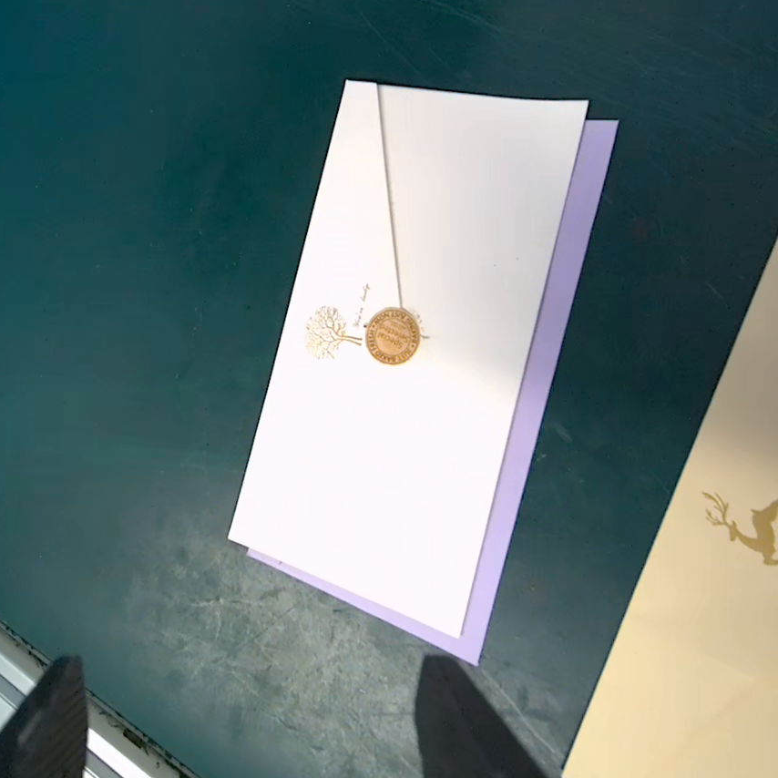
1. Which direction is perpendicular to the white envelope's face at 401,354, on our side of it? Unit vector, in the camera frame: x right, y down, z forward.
[-0.17, -0.10, -0.98]
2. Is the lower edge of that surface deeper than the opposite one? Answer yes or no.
No
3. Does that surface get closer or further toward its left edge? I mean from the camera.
Further
